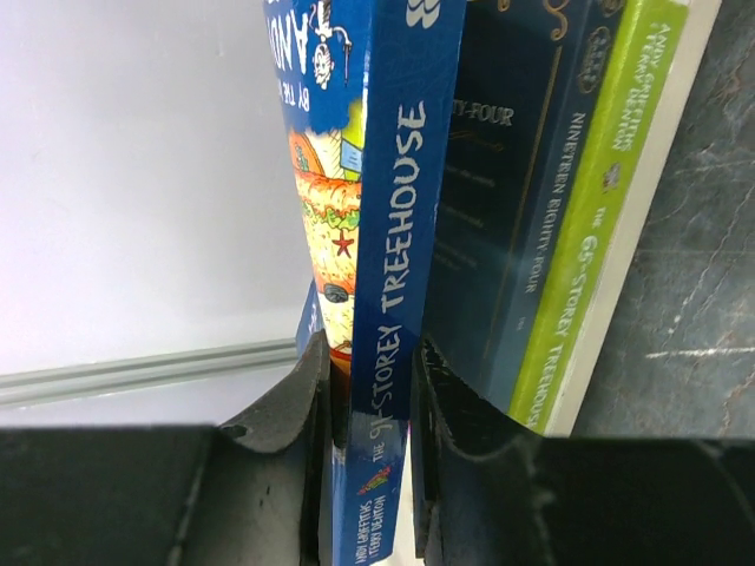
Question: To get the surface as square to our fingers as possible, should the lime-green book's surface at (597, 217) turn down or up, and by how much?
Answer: turn it down by 23°

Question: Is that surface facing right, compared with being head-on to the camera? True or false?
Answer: true

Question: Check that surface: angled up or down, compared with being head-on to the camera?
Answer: down

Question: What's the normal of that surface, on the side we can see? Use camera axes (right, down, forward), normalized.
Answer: [0.37, 0.42, -0.83]

